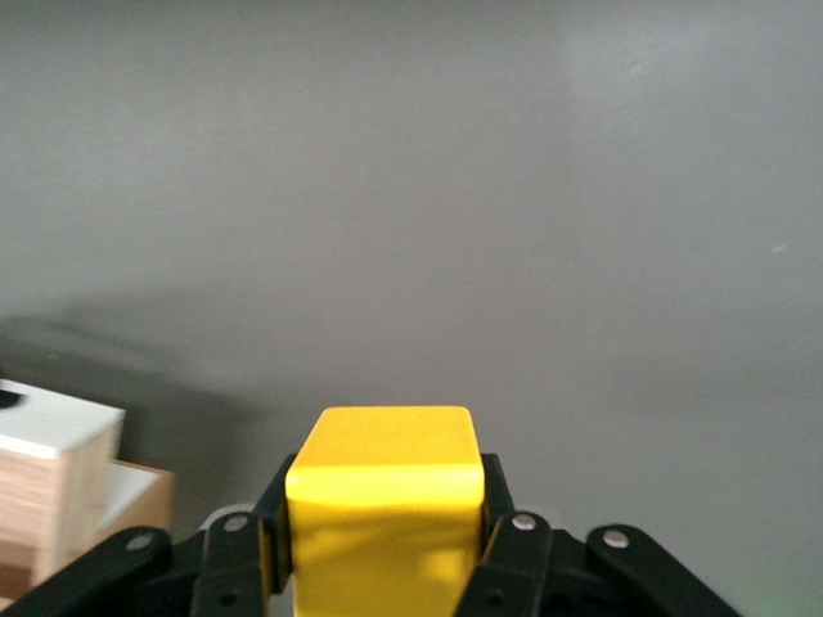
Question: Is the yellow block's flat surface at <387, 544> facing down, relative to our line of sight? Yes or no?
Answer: Yes.

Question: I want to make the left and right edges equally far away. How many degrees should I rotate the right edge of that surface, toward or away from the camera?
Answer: Turn it 3 deg away from the camera.

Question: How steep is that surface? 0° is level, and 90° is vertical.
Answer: 2 deg.

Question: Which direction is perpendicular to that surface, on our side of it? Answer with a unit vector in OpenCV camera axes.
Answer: [-0.01, 0.17, -0.99]

